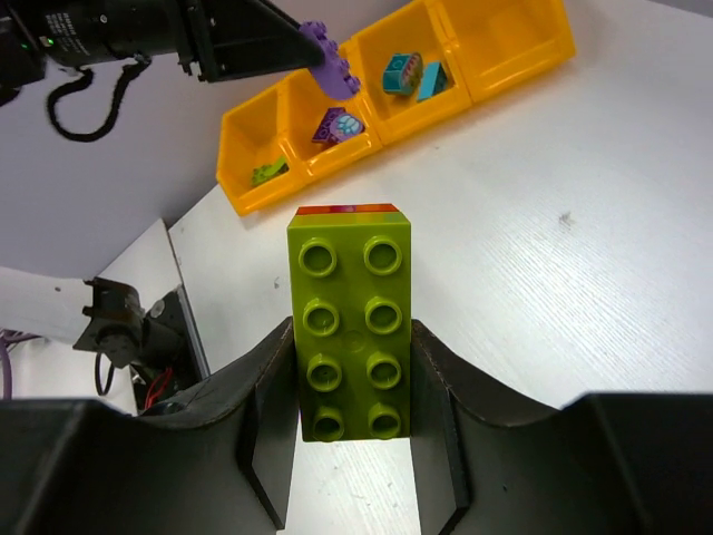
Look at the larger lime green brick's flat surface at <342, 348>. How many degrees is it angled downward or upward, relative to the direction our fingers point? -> Upward by 35 degrees.
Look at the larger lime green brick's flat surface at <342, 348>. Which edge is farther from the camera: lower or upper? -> The lower edge.
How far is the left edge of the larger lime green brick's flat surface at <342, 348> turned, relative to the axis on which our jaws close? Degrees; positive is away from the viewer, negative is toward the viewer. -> 0
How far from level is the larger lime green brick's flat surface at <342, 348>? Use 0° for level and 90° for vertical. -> 50 degrees.
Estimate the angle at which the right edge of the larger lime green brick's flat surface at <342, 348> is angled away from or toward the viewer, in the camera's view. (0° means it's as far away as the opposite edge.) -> Toward the viewer by 2 degrees.
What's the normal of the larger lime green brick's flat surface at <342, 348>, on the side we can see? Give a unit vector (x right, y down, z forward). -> (-0.01, 0.25, -0.97)
